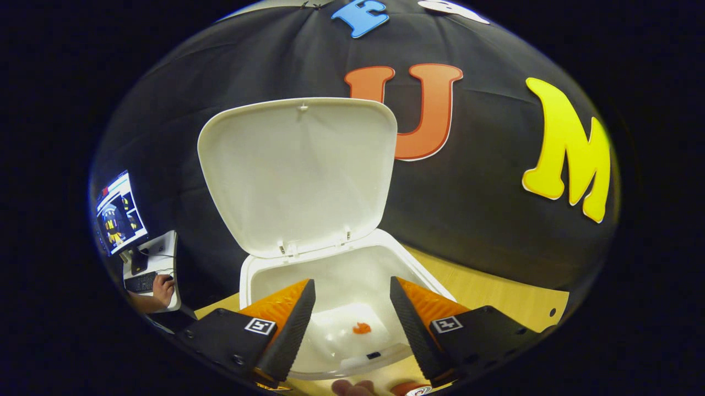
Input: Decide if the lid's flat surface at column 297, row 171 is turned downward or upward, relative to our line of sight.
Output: Downward.
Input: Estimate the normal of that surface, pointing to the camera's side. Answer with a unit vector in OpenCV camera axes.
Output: x=0.38, y=0.46, z=-0.80
